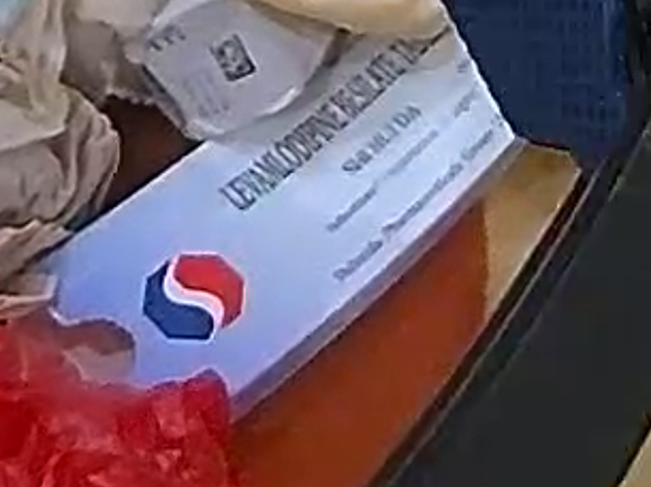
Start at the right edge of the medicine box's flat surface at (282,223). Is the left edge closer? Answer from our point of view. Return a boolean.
True
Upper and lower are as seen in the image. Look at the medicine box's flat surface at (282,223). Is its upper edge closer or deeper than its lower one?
Deeper.
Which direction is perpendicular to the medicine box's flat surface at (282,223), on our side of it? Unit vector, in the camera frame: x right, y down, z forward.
x=0.21, y=-0.33, z=-0.92
